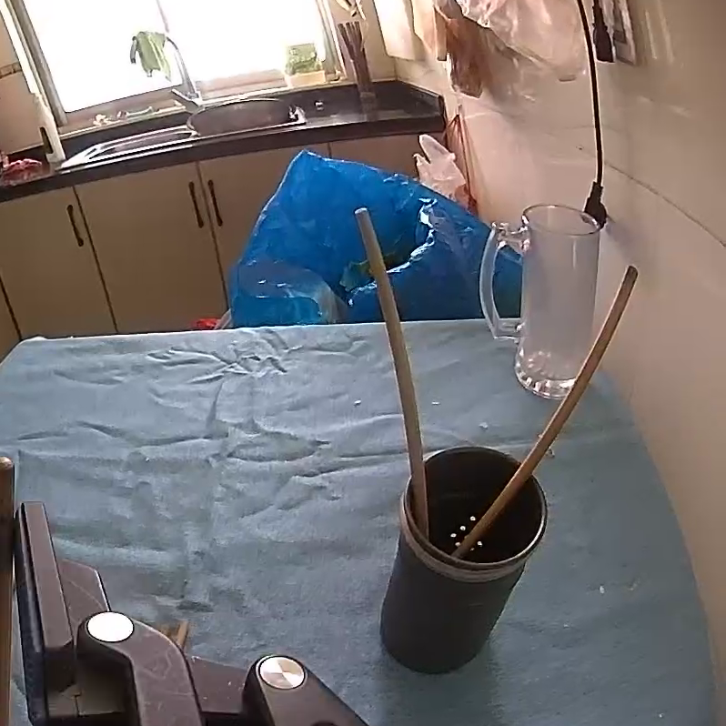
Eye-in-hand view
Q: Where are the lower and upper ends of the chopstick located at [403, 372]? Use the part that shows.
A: [423, 541] and [359, 207]
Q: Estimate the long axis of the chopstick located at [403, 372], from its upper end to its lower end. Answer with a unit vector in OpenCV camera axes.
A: x=0.22, y=0.86, z=0.46
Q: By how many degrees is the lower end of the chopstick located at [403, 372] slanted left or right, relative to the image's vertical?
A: 11° right
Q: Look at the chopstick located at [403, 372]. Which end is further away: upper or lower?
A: lower
